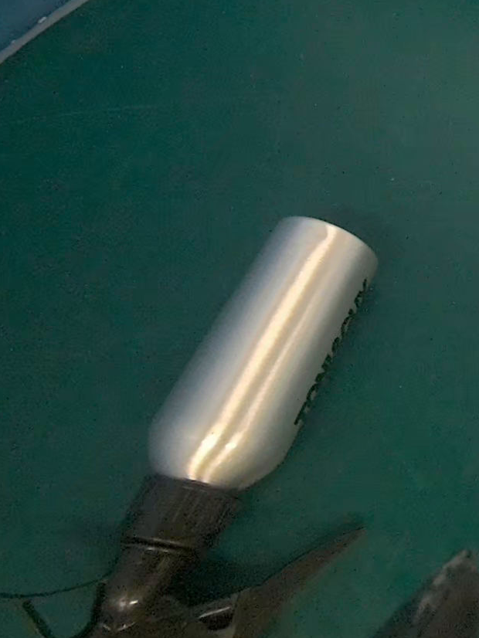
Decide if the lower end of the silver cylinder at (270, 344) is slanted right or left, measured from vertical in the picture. left
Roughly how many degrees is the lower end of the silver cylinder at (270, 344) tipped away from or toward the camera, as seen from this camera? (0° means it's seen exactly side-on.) 12° toward the camera
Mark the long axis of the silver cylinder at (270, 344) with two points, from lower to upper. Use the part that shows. (202, 484) and (329, 223)
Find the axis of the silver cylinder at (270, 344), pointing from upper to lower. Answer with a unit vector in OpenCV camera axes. [-0.37, 0.90, -0.23]
